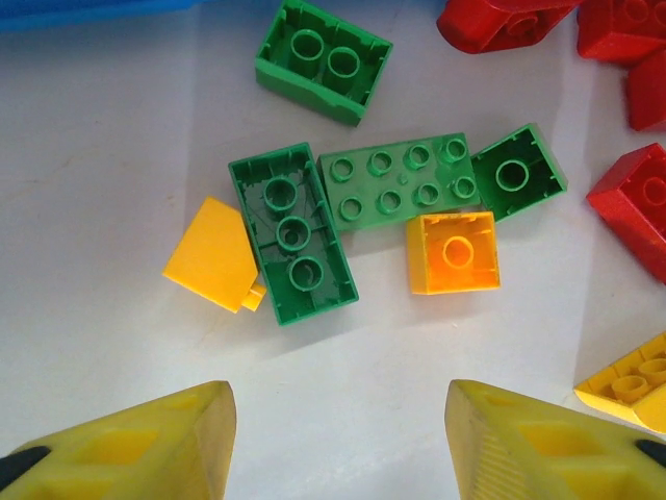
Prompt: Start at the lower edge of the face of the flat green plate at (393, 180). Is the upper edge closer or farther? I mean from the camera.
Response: Farther.

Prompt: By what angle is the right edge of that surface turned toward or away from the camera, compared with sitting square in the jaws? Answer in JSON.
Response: {"direction": "away", "degrees": 9}

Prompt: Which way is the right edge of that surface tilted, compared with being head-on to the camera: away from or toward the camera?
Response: Away.

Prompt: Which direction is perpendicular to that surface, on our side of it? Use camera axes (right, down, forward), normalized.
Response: (0.14, -0.09, -0.99)

